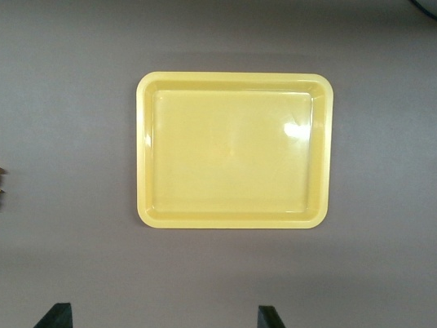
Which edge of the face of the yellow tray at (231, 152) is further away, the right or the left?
Right.
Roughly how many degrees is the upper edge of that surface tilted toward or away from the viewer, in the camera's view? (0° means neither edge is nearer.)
2 deg away.
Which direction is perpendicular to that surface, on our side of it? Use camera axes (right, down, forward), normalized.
(0.11, 0.00, -0.99)
